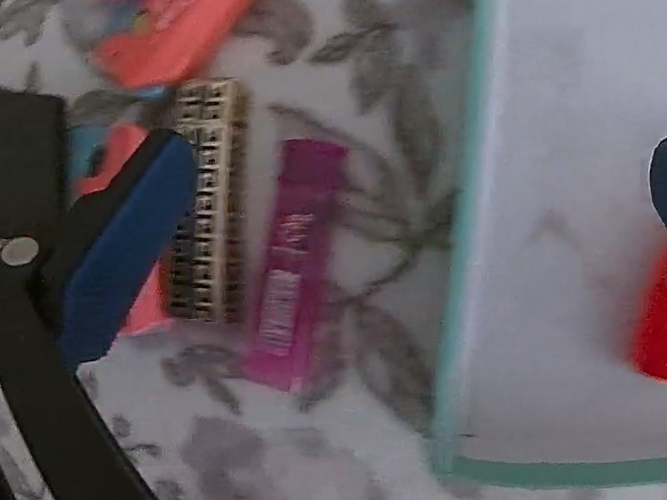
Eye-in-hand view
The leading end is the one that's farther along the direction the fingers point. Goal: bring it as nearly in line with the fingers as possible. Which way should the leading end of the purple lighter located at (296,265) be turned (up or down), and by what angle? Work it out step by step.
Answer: Ends: upper (318,140); lower (277,389)
Axis, lower to upper (right, down, forward): x=0.16, y=-0.99, z=-0.01
Fingers: x=0.13, y=-0.69, z=0.72
Result: turn it down by 46°
